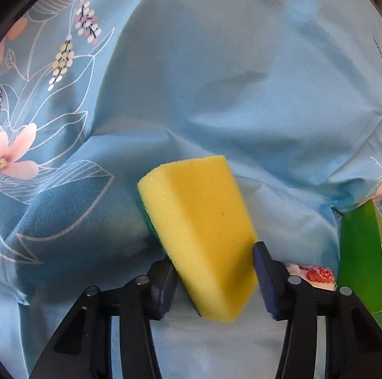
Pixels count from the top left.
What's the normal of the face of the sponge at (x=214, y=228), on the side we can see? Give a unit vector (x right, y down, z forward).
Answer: x=0.68, y=-0.27, z=-0.69
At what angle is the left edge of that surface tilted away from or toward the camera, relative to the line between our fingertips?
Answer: Toward the camera by 50°.
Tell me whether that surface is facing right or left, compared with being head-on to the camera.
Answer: Right.
